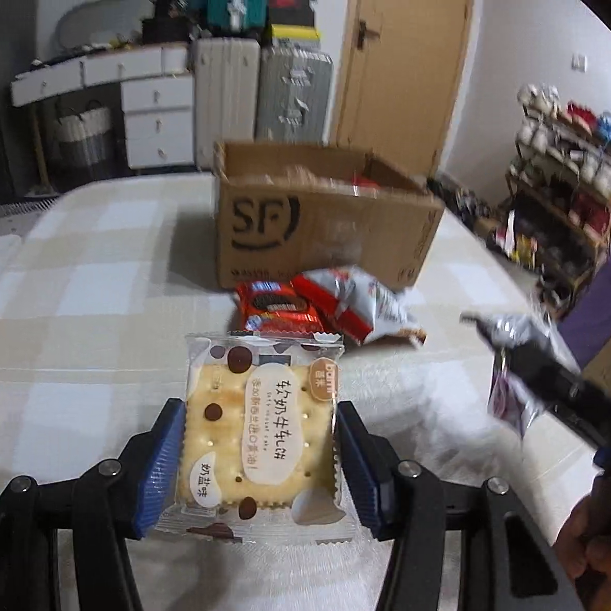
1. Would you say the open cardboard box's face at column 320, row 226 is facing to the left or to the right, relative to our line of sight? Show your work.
Normal (right, down, forward): x=0.21, y=0.66, z=-0.72
Result: Right
